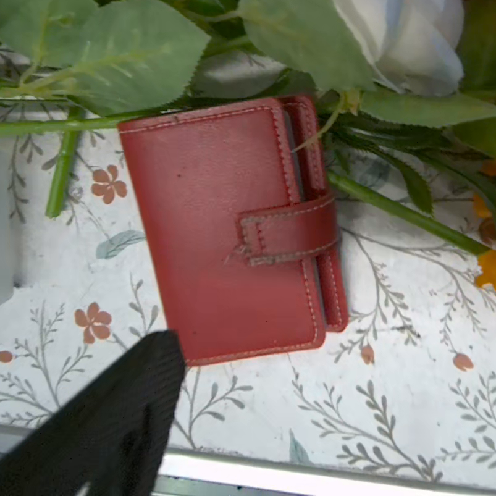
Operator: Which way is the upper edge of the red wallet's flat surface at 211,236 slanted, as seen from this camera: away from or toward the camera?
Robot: Toward the camera
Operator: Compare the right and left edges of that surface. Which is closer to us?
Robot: The right edge
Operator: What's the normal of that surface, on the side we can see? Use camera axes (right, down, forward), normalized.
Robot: x=-0.29, y=0.43, z=-0.85
